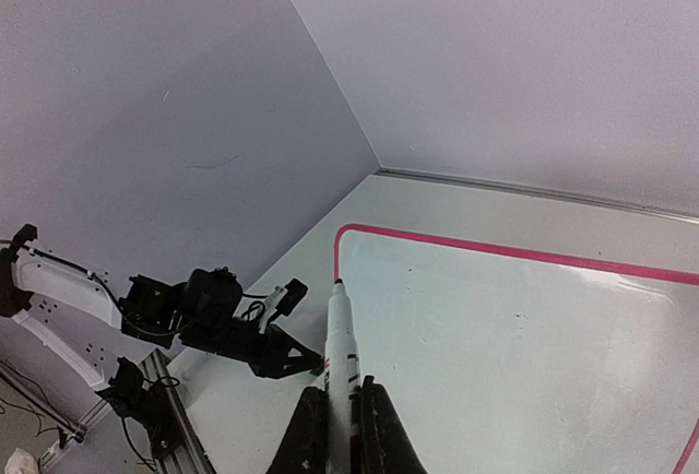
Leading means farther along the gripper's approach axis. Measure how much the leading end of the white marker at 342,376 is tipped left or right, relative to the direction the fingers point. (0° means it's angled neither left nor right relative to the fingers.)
1° left

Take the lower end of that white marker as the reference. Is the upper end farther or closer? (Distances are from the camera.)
farther

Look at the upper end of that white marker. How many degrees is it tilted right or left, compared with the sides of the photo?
2° left

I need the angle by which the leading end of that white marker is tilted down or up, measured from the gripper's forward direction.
4° down

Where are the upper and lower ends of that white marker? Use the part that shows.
339,280 and 345,473

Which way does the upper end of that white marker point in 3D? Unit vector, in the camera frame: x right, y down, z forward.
x=-0.04, y=-0.44, z=0.90

